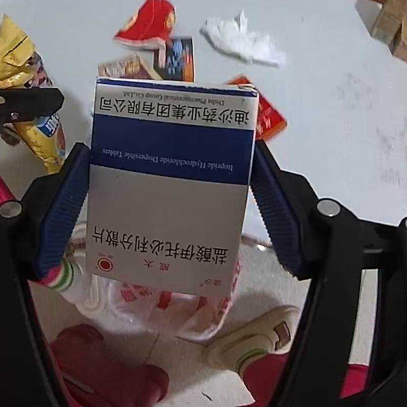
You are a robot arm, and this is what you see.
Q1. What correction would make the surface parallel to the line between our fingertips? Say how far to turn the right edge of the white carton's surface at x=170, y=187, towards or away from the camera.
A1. Turn it 10° away from the camera

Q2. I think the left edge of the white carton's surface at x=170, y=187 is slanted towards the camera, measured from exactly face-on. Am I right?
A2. Nope

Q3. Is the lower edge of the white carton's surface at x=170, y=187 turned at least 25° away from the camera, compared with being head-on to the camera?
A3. Nope

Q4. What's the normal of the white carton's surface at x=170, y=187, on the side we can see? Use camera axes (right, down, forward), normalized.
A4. x=-0.07, y=0.30, z=-0.95

